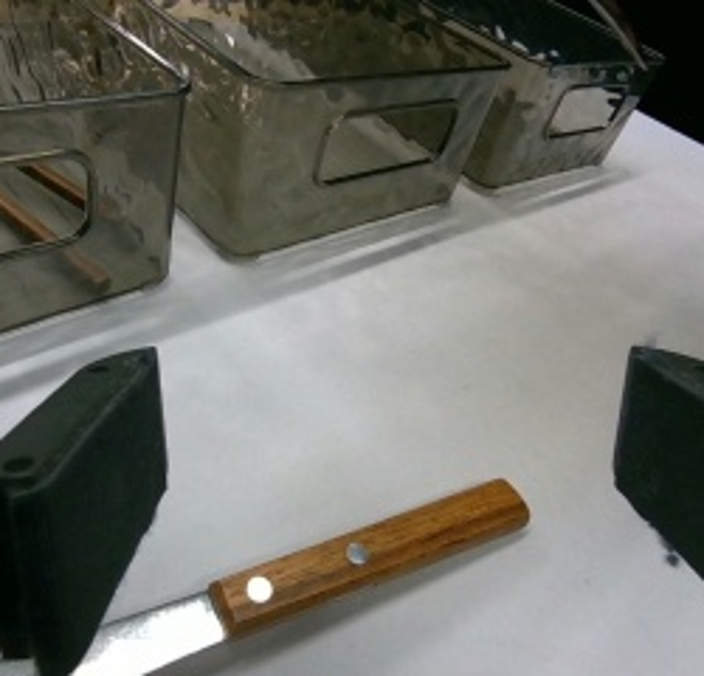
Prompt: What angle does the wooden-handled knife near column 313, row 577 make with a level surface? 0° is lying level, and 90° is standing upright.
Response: 1 degree.

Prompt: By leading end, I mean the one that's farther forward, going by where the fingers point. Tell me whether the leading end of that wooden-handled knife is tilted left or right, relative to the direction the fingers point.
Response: Right.

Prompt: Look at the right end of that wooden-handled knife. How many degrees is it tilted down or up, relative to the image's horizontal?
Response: Up by 20 degrees.

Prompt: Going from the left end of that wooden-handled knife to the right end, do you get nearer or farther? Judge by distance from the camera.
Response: Farther.

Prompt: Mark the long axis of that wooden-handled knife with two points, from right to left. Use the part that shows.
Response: column 523, row 498 and column 76, row 665

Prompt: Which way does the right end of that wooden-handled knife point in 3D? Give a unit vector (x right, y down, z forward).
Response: [0.85, -0.14, 0.51]

